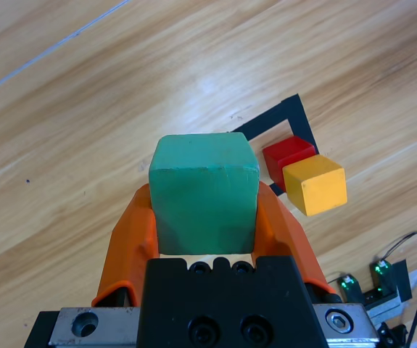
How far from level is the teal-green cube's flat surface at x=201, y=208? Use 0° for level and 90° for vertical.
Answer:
9°
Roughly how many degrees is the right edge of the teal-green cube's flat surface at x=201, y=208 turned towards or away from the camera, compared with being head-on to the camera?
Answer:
2° away
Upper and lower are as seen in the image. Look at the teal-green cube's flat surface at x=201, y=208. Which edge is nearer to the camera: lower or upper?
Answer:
Upper
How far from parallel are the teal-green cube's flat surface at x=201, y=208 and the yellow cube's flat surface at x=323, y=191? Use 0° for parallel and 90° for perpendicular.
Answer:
8°
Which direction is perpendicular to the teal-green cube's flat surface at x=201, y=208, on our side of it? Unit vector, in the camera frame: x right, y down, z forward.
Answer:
(0.05, 0.43, -0.90)
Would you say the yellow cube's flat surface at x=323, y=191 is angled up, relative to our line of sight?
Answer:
No
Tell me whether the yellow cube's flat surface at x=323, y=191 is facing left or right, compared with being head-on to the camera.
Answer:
Right
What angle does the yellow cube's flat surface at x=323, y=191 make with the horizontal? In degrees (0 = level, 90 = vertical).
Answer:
1°
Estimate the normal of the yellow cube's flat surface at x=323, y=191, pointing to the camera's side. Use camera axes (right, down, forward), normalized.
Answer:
(0.18, 0.37, -0.91)
